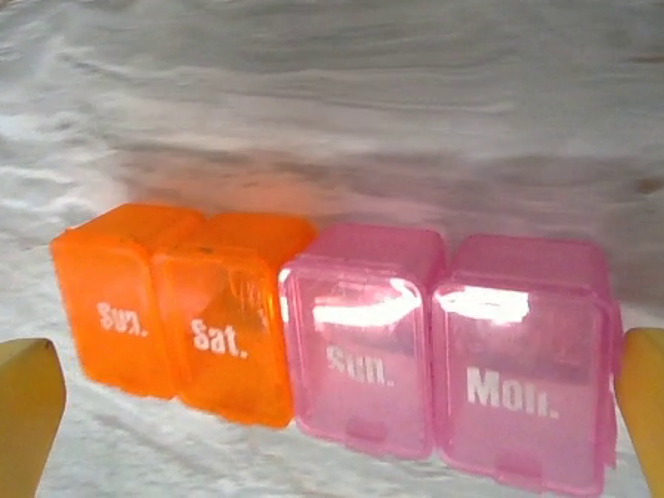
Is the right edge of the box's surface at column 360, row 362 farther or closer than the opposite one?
closer

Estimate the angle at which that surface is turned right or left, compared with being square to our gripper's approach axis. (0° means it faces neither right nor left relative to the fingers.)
left by 22°

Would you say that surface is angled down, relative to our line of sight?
yes

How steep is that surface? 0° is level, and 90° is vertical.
2°

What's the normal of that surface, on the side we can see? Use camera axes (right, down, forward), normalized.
[-0.37, 0.42, -0.83]

